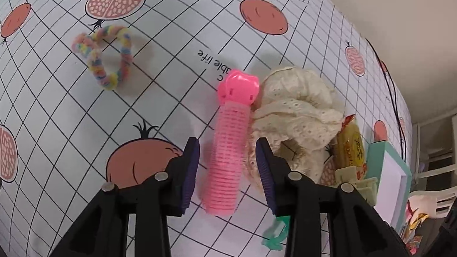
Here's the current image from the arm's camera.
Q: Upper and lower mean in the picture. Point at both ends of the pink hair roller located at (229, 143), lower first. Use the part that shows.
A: (216, 215) and (241, 70)
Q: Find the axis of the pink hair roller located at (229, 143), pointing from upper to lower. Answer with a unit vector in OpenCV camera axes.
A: (-0.17, 0.98, -0.12)
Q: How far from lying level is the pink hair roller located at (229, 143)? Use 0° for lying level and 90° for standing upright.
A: 4 degrees
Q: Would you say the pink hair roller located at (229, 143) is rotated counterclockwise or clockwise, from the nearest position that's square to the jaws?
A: Clockwise
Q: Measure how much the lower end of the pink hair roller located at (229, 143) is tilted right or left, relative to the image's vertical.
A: 10 degrees left
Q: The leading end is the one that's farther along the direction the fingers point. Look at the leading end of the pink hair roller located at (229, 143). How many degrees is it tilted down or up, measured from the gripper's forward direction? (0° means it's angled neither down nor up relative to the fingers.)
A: 58 degrees up
